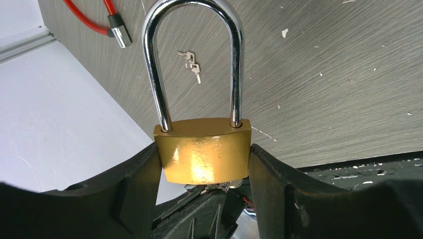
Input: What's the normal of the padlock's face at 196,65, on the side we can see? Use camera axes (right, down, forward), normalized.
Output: [-0.58, 0.59, -0.55]
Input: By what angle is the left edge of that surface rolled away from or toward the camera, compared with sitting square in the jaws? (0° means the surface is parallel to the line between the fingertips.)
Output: away by 36°
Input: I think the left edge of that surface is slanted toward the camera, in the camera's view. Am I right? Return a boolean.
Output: false
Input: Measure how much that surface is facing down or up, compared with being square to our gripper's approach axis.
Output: up by 2°
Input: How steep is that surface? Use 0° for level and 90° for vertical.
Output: 0°
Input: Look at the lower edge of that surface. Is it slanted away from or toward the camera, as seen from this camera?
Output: away
